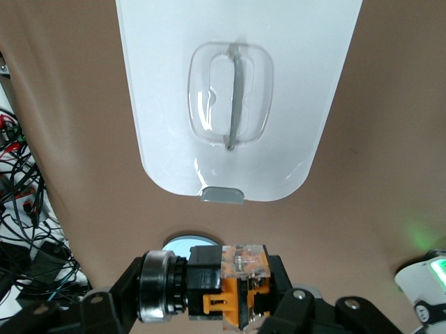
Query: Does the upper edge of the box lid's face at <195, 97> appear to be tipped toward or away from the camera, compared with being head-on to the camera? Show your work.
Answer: Normal (right, down, forward): (-0.05, 0.60, -0.80)
Result: Toward the camera.
